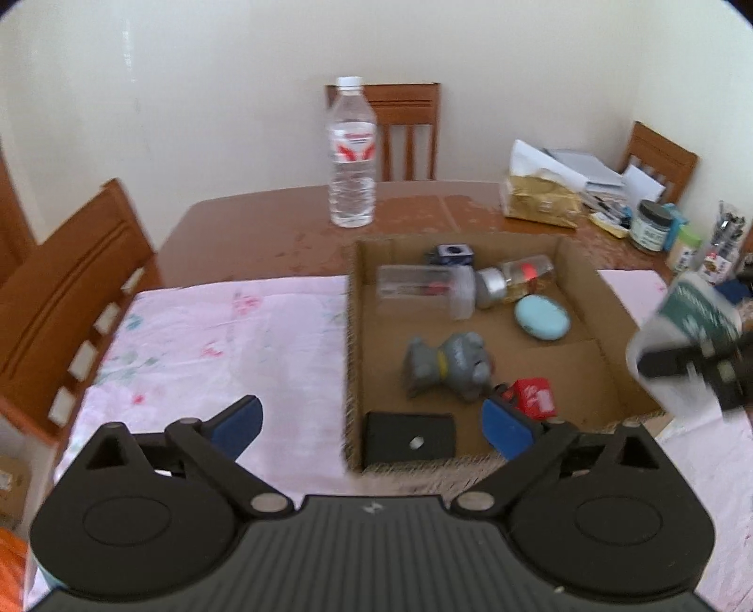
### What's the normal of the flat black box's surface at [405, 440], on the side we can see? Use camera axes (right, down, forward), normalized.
(-0.02, -0.70, -0.71)

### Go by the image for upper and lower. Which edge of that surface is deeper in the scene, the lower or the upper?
the upper edge

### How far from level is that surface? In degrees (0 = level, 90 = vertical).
4 degrees

